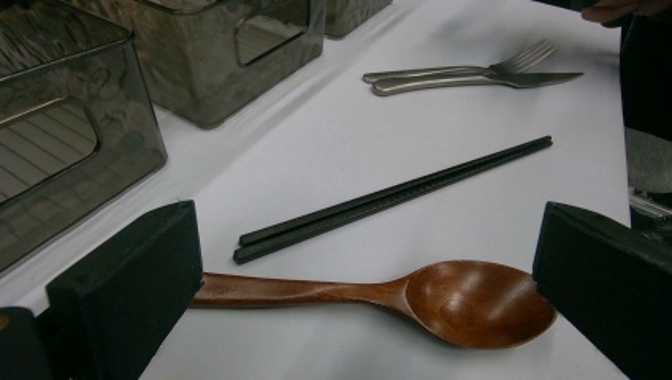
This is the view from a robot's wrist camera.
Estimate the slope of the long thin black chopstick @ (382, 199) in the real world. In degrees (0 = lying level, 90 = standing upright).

0°.

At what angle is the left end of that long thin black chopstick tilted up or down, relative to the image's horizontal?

19° down.

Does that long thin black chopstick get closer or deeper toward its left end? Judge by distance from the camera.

Closer.

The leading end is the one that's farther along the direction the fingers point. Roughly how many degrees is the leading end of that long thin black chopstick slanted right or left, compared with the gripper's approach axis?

63° right.

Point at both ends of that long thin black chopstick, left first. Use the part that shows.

(231, 252) and (551, 140)

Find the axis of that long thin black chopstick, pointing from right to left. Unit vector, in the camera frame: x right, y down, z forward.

[-0.88, 0.28, -0.38]

